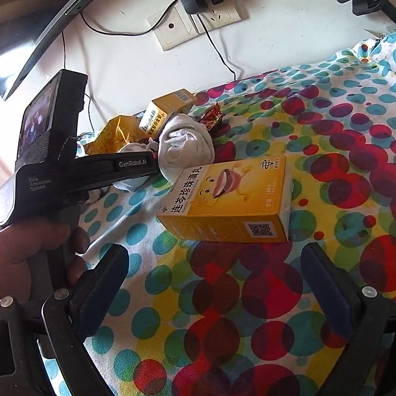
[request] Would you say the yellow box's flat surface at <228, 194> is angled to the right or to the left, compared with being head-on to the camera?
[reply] Left.
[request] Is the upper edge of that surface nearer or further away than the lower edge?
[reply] Further away.
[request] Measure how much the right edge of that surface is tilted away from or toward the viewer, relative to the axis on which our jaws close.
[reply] Toward by 23 deg.
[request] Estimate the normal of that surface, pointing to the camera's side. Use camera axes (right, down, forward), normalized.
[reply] x=-0.44, y=-0.65, z=-0.62
